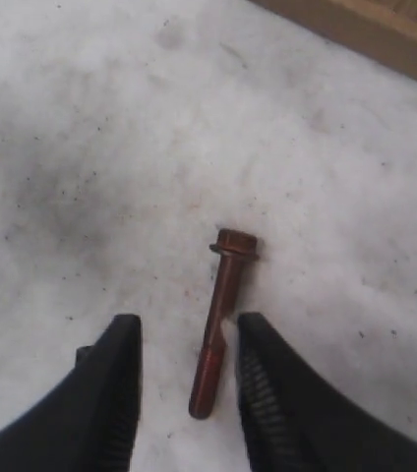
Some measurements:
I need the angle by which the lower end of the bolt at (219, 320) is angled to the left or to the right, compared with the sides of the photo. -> 13° left
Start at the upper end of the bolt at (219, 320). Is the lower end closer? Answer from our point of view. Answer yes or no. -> No
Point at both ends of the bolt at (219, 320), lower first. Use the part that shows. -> (196, 418) and (240, 231)
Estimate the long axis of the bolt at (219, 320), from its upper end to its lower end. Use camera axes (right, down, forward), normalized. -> x=-0.23, y=0.97, z=0.09
